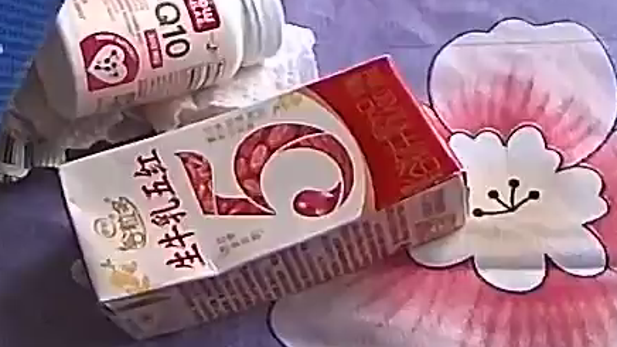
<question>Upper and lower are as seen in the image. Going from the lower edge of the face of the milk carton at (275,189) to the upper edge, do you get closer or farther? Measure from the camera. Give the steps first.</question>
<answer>Normal (right, down, forward): [-0.15, -0.46, -0.88]
Result: farther</answer>
